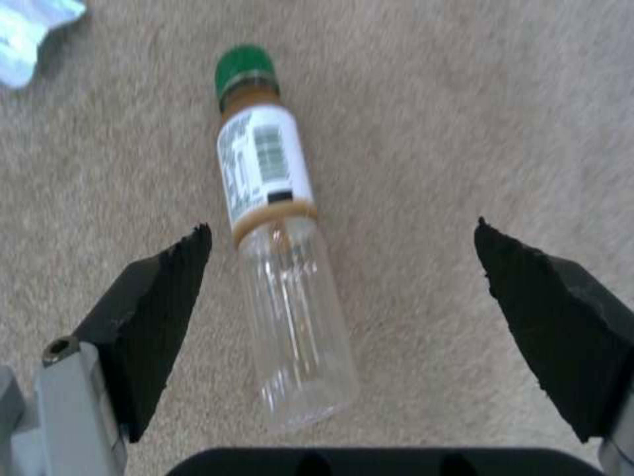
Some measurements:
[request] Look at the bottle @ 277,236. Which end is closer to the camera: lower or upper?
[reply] the lower end
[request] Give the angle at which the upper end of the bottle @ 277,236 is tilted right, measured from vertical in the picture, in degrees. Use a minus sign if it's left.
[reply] -14
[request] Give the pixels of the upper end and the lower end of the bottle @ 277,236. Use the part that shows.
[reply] 229,48 and 324,417
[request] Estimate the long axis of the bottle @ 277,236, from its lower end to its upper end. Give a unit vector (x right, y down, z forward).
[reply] x=-0.34, y=-0.92, z=0.18
